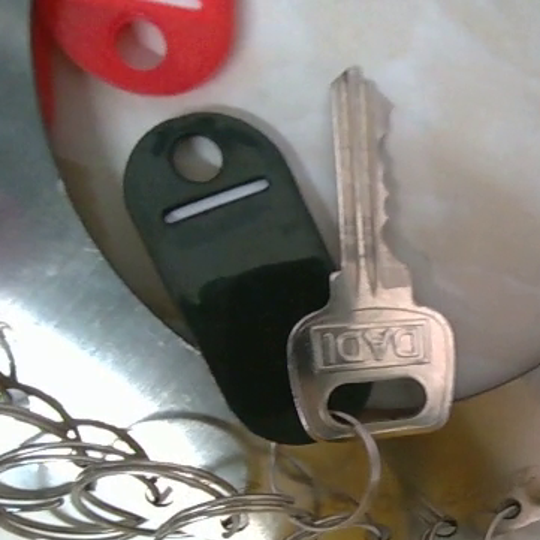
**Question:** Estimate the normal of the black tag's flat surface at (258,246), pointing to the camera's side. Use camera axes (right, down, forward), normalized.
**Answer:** x=-0.14, y=-0.06, z=-0.99

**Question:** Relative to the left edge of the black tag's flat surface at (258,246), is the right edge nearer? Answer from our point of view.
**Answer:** Yes

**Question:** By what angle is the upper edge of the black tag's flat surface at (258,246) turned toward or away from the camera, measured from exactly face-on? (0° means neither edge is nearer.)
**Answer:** 6 degrees away

